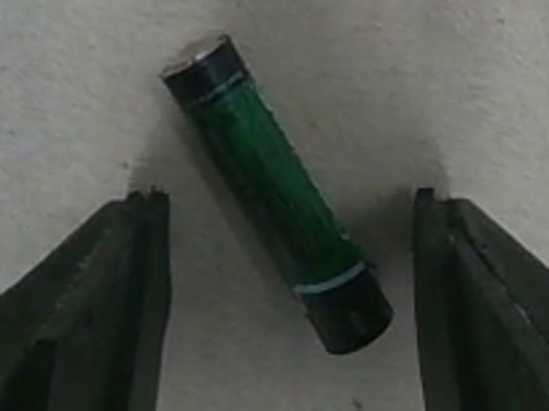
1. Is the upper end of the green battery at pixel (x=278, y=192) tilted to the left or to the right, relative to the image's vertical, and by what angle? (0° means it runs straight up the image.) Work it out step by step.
Ends: upper (x=191, y=46); lower (x=367, y=344)
Result: Left by 31°
